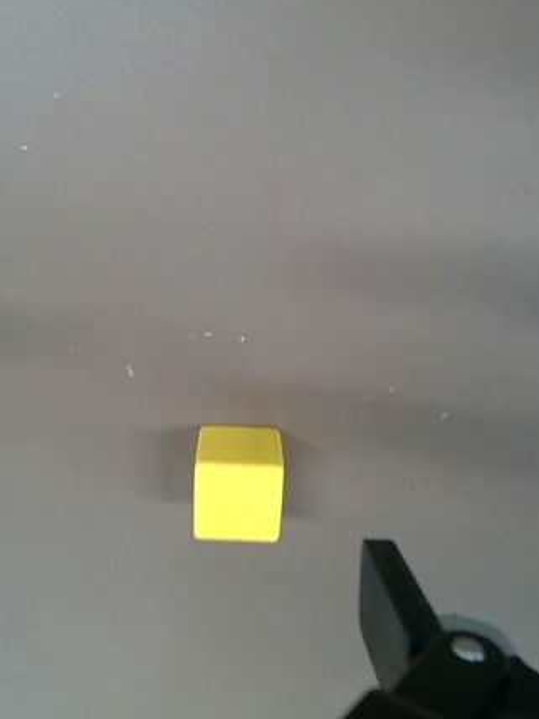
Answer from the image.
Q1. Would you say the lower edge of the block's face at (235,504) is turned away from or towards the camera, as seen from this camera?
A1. Away.

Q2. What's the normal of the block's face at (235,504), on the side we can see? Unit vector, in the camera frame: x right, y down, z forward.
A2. x=0.02, y=0.32, z=-0.95

